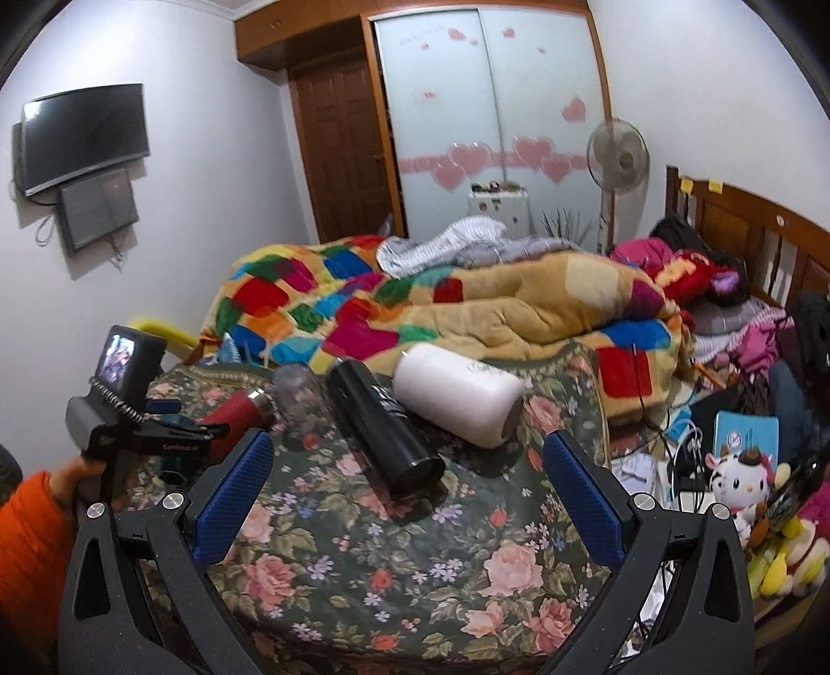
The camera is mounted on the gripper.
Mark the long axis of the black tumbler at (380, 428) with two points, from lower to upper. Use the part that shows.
(425, 492) and (337, 361)
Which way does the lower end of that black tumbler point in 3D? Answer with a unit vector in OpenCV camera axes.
(0.50, 0.44, -0.74)
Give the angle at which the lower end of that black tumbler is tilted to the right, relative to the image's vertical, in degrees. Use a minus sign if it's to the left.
34
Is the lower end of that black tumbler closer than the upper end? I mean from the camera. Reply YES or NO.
YES
